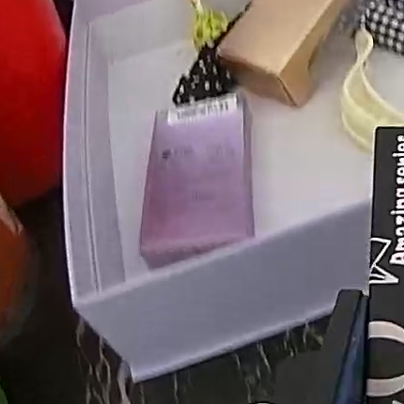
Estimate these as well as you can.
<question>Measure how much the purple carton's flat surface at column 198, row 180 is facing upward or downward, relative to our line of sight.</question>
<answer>up by 40 degrees</answer>
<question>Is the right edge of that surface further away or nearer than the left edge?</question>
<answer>nearer</answer>
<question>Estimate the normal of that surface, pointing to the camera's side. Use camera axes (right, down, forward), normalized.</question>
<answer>(-0.27, -0.59, -0.76)</answer>
